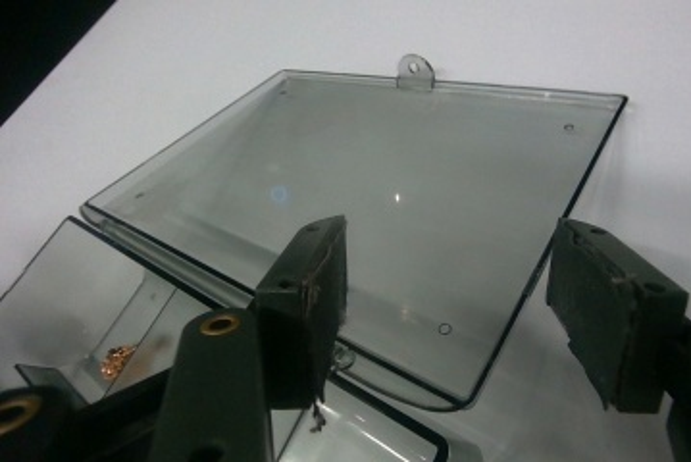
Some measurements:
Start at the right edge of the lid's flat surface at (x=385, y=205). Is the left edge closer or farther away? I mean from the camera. Farther away
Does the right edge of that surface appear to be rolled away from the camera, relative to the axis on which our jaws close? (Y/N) N
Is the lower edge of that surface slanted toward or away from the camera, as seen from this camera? Toward the camera
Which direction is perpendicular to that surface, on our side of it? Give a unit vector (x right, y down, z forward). x=-0.47, y=-0.48, z=-0.74
